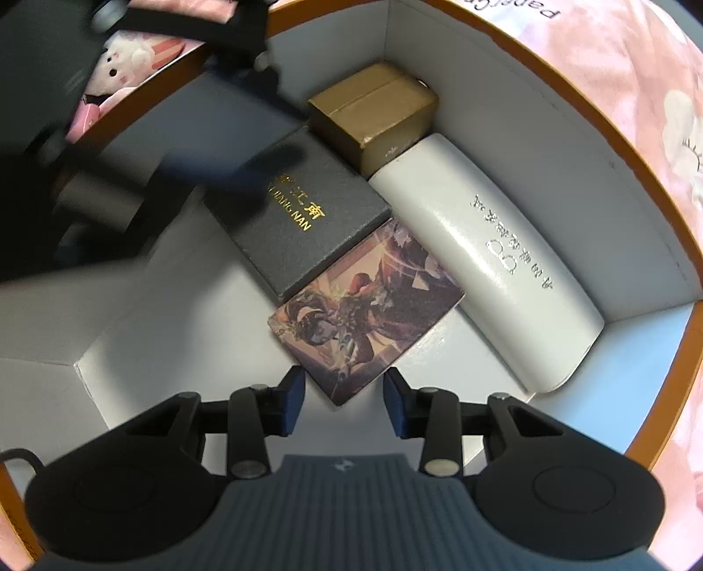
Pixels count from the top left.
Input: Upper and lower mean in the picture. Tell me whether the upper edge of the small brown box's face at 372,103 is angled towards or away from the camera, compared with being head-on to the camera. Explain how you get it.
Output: Normal (right, down, forward): (0.01, -0.15, -0.99)
Result: away from the camera
